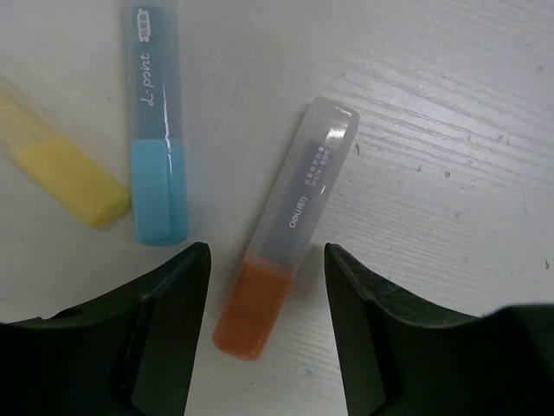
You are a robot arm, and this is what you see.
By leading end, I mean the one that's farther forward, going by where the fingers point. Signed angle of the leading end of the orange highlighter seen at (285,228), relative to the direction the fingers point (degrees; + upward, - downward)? 36
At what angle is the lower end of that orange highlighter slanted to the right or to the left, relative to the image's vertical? 21 deg to the left
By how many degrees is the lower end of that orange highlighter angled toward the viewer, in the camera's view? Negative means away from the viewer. 0
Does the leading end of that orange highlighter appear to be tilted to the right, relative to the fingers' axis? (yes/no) Yes
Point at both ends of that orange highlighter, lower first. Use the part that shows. (236,357) and (334,101)
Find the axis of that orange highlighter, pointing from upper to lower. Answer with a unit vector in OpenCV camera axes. (-0.36, 0.93, -0.05)
